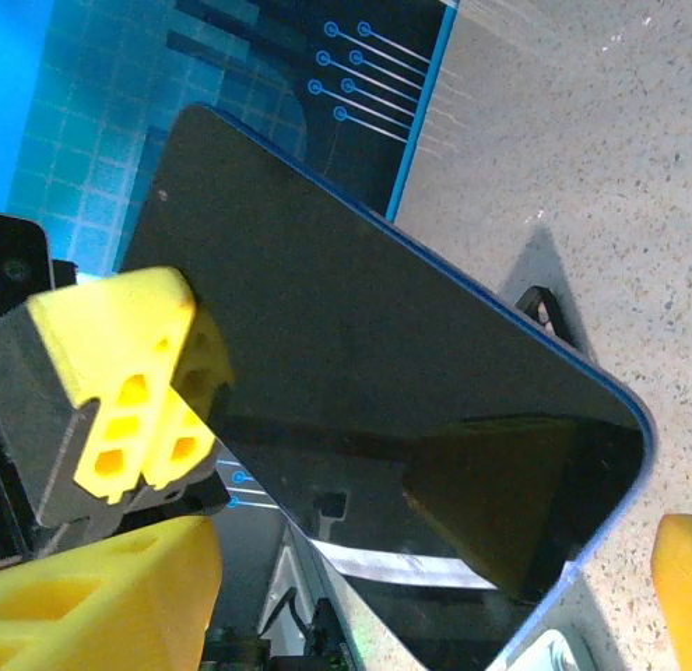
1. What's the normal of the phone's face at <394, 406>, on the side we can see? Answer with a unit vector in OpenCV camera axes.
[-0.63, -0.02, -0.78]
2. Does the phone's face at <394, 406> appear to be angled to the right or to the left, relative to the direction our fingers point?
To the left.
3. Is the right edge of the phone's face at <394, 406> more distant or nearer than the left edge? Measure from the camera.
Nearer.
